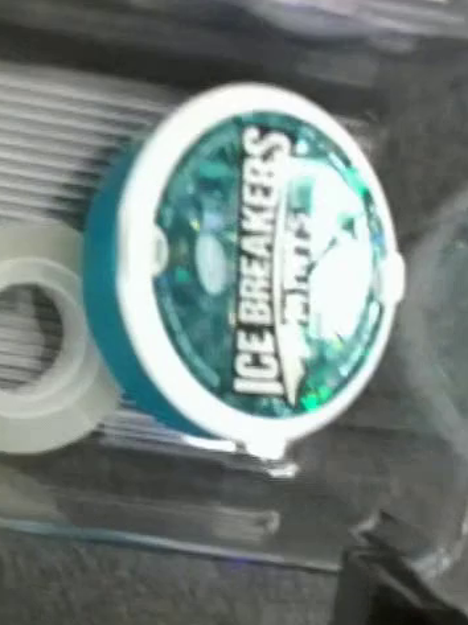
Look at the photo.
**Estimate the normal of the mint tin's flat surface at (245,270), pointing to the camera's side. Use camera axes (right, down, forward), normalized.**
(0.60, -0.14, -0.79)

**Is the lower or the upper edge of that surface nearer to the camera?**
The lower edge.

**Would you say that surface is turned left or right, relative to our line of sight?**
Right.

